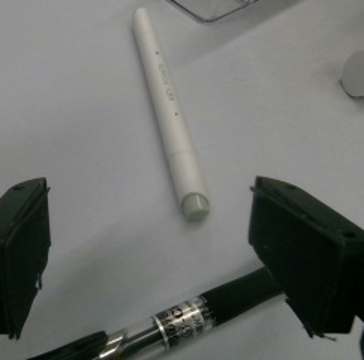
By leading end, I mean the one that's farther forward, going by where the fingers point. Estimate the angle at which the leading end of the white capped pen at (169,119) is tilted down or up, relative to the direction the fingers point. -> 41 degrees up
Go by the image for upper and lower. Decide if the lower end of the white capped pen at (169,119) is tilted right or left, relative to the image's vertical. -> Right
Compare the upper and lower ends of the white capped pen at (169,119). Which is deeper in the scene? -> The upper end
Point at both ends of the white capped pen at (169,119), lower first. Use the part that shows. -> (198,221) and (136,8)
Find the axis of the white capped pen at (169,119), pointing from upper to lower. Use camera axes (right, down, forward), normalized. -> [0.23, 0.84, -0.49]
